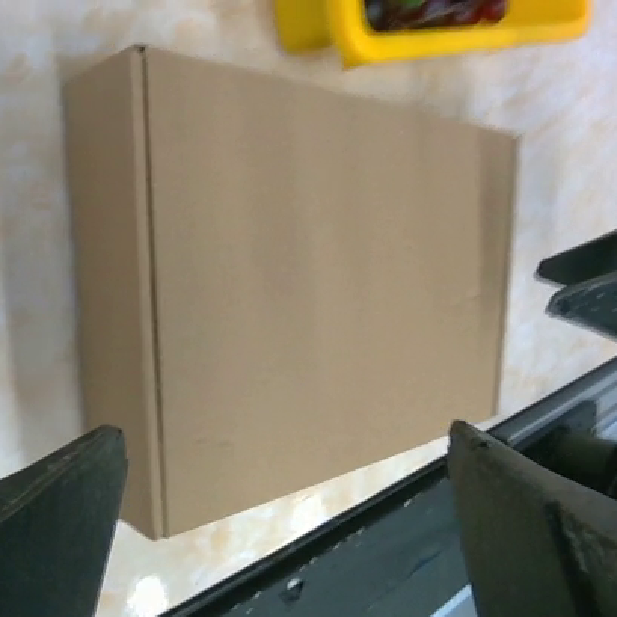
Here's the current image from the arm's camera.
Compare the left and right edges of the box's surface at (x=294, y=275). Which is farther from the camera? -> the right edge
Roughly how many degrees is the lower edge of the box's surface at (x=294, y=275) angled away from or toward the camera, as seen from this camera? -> 3° away from the camera
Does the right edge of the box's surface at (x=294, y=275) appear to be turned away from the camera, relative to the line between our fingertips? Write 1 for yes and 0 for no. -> 1
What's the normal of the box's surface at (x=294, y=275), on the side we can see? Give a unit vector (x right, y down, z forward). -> [0.69, 0.08, -0.72]
